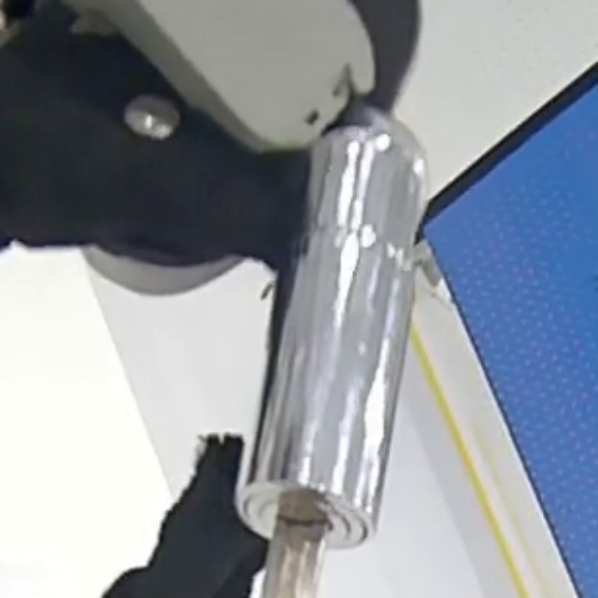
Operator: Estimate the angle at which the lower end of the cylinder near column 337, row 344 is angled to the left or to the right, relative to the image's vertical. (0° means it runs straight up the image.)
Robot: 9° left
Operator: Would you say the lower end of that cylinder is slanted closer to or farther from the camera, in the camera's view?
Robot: closer
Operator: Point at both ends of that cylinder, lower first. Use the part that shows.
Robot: column 307, row 544 and column 373, row 111
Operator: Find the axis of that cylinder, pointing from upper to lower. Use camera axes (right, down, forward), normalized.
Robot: [-0.18, 0.85, -0.50]
